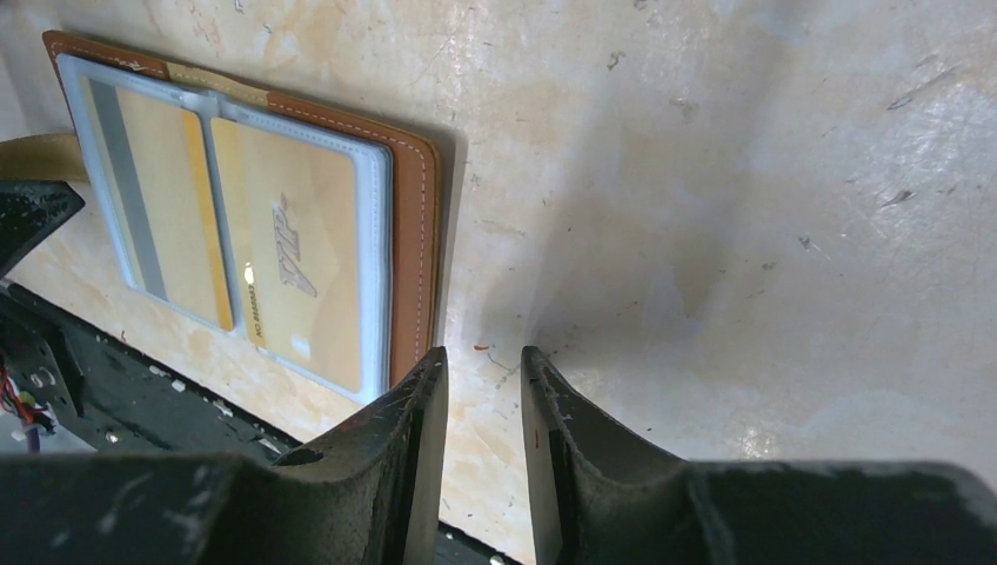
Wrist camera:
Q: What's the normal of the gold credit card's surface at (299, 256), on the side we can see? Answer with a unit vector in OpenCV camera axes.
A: (-0.42, 0.43, -0.80)
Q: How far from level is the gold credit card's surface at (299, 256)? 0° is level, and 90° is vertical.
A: 1°
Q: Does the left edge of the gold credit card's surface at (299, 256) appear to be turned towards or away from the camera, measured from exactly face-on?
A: away
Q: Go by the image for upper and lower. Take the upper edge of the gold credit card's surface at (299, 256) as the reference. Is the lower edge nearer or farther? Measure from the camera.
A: farther
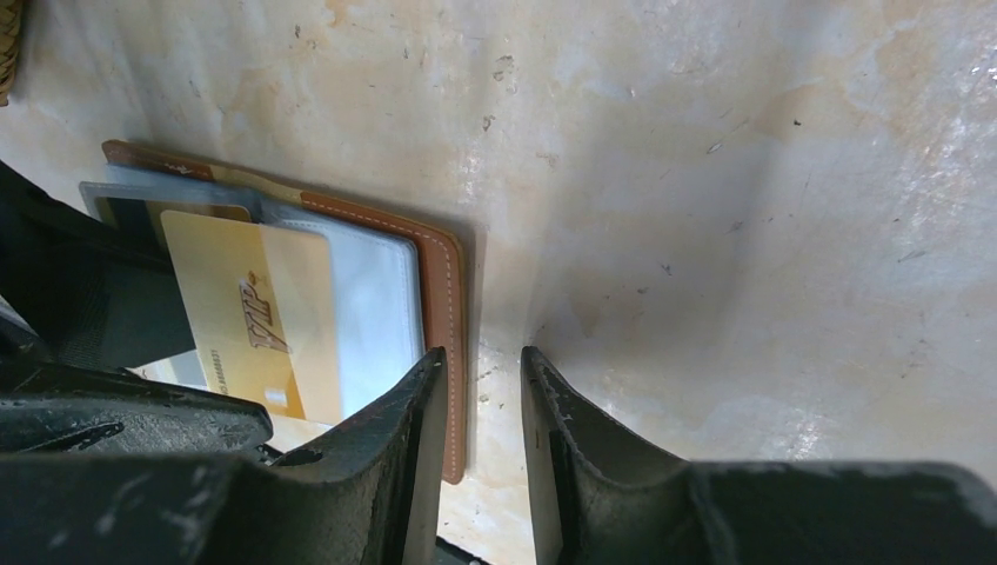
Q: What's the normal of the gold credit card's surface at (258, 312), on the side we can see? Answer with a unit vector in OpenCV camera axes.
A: (-0.24, 0.49, -0.84)
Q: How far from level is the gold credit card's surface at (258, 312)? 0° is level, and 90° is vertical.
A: 13°
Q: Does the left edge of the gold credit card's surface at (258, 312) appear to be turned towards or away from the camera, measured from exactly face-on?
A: away
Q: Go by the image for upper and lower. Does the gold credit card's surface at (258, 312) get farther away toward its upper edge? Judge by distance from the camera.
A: nope
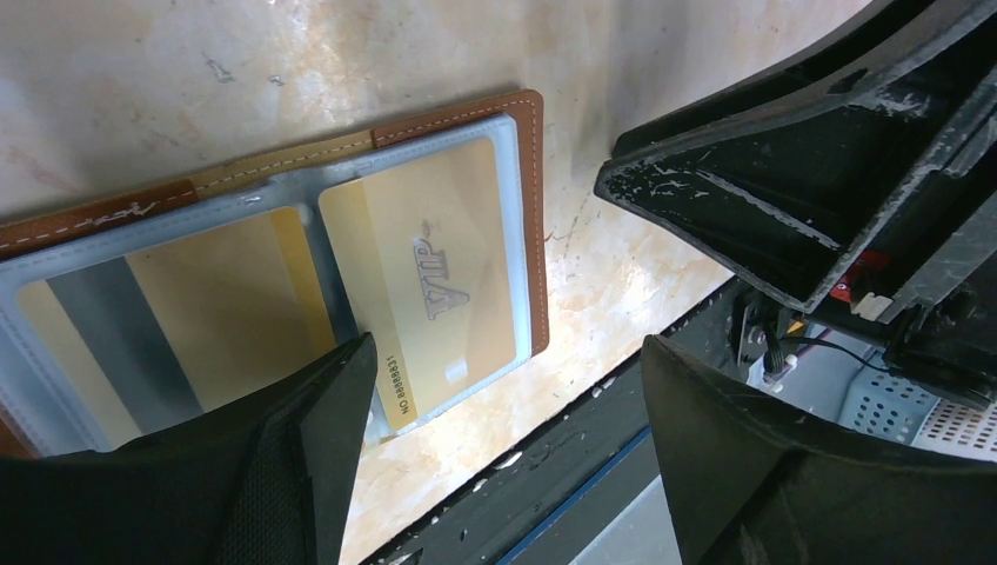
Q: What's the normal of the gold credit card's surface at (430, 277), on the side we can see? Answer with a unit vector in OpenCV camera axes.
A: (0.61, 0.36, -0.70)
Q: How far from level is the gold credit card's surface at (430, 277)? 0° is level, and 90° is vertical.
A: 0°
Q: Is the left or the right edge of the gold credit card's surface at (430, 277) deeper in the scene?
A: right
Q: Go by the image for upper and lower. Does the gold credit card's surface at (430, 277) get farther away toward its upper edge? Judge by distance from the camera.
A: nope
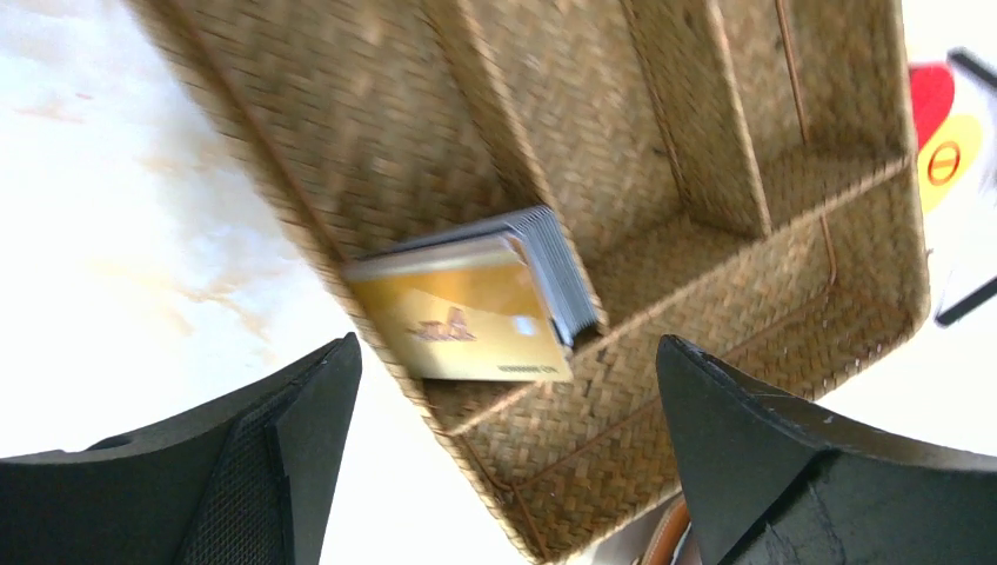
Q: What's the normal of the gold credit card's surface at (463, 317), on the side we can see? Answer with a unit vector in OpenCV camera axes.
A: (-0.38, 0.56, -0.73)
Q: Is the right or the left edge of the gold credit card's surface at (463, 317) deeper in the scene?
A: left
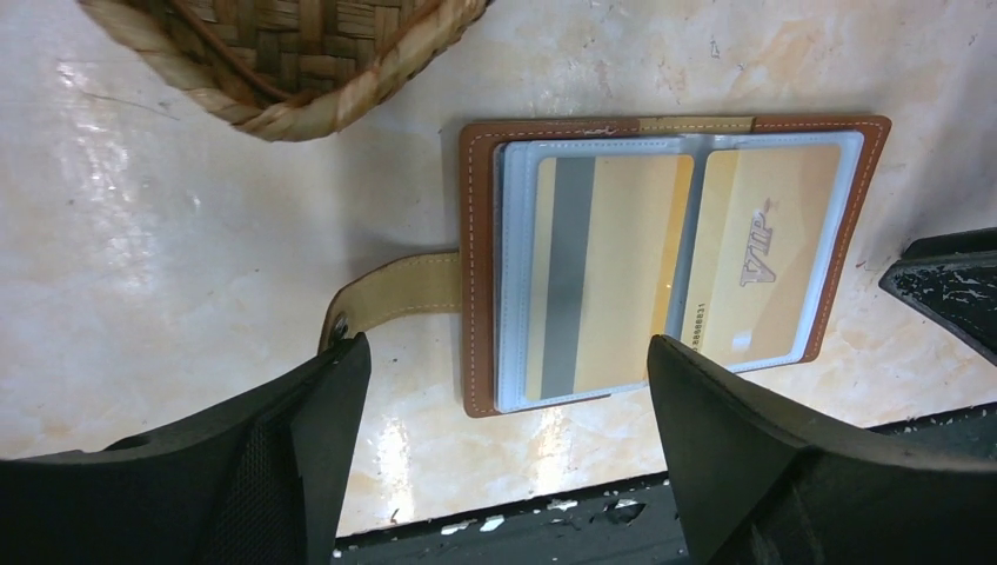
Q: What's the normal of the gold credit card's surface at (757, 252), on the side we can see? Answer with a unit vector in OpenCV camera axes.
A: (0.25, 0.39, -0.89)
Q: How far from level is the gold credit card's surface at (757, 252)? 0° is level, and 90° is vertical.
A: 0°
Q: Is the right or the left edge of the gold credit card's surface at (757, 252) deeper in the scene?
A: right
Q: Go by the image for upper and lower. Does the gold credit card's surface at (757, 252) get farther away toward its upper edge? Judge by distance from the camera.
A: nope
